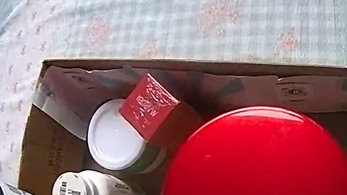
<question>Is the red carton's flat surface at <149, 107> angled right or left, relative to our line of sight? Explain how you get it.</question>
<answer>Normal (right, down, forward): x=-0.43, y=-0.29, z=-0.86
Result: left</answer>
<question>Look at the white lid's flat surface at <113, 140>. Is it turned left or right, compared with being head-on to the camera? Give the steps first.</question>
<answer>Normal (right, down, forward): x=-0.40, y=-0.28, z=-0.87
Result: left</answer>
